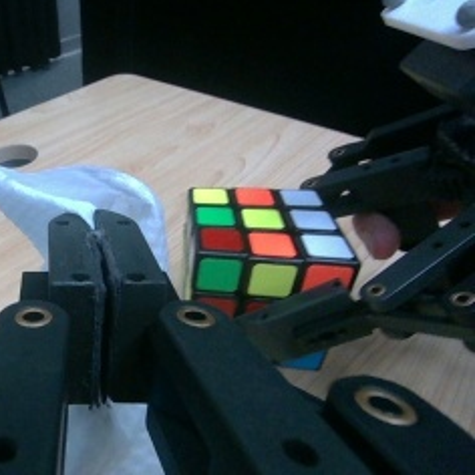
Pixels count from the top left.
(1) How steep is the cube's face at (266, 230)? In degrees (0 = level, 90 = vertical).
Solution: 5 degrees.
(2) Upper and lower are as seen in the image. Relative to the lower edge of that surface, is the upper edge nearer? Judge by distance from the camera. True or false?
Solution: False.
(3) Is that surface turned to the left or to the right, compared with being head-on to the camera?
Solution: To the right.
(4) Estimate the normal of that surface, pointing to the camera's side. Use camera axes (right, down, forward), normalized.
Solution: [0.15, -0.83, -0.54]
